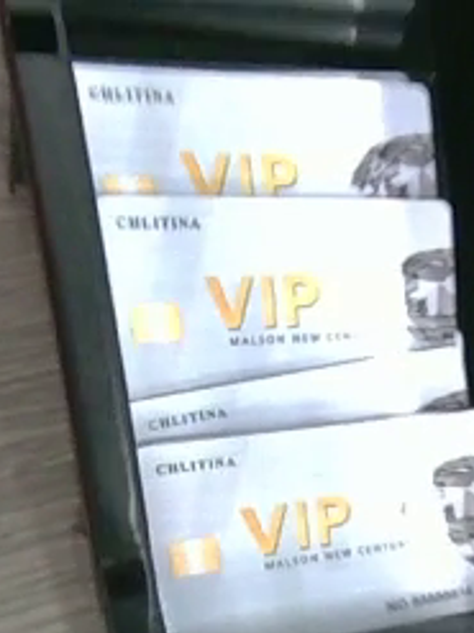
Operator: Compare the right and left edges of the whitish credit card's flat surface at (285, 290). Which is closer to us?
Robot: Left
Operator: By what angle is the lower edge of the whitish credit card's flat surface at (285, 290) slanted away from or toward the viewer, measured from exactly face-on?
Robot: Toward by 9°
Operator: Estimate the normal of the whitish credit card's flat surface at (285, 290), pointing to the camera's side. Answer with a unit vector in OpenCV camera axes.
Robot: (0.19, -0.13, -0.97)
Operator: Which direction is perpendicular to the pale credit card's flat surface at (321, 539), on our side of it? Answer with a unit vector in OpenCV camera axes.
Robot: (0.18, -0.11, -0.98)
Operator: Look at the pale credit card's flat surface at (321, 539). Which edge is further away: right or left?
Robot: Right
